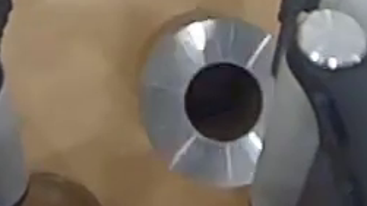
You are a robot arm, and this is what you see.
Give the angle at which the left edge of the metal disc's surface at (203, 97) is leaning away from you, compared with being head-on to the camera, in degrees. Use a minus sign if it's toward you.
0
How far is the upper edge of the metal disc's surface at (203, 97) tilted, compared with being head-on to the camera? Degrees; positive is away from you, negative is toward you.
-7
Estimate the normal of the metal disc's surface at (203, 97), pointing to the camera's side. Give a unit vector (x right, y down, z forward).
[-0.02, 0.13, -0.99]
